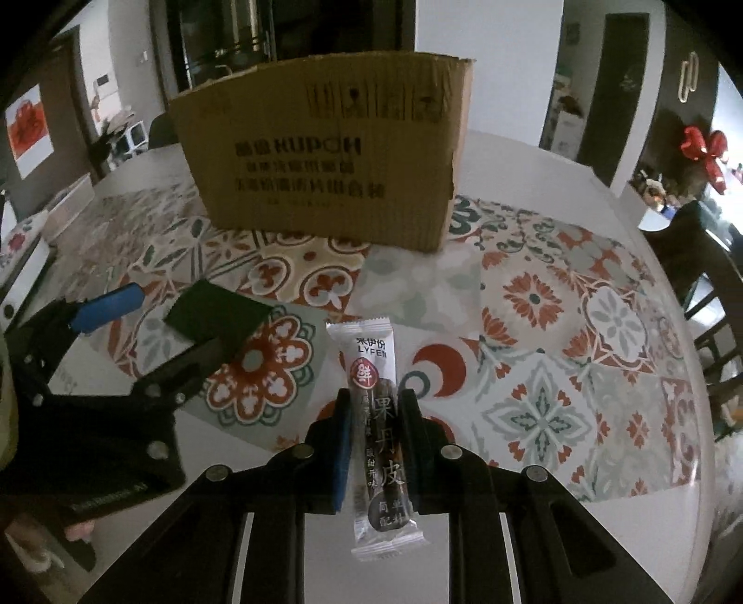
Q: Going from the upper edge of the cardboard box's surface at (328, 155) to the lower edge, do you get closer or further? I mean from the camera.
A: Further.
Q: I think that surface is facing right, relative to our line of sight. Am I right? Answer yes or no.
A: No.
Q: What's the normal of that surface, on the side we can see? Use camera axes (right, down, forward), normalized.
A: (-0.26, 0.78, -0.57)
